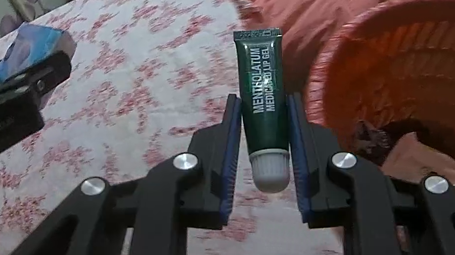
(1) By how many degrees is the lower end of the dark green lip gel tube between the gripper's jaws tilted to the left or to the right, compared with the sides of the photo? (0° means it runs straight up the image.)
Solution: 6° to the right
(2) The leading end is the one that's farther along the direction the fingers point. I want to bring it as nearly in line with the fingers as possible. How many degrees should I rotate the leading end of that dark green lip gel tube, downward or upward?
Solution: Turn it 36° downward
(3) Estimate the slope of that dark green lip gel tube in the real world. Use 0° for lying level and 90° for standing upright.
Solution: 12°
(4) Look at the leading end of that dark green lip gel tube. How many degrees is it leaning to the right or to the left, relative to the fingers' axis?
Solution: 6° to the left
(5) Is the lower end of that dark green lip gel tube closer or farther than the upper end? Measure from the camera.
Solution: Closer
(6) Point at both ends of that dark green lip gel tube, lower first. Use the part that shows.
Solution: (x=272, y=193) and (x=256, y=29)
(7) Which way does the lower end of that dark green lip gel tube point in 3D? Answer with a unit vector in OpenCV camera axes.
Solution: [0.03, 0.93, -0.37]
